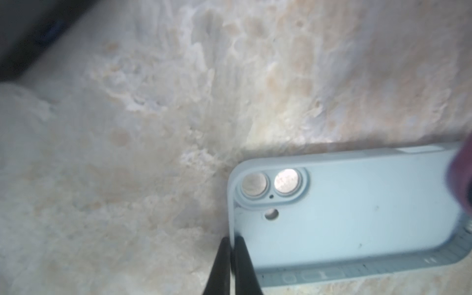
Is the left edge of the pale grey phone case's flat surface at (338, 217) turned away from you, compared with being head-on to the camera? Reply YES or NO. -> NO
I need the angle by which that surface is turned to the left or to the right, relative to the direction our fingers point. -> right by 4 degrees
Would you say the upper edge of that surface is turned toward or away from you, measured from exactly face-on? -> toward
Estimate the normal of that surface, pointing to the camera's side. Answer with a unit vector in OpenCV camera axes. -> x=0.10, y=0.26, z=-0.96
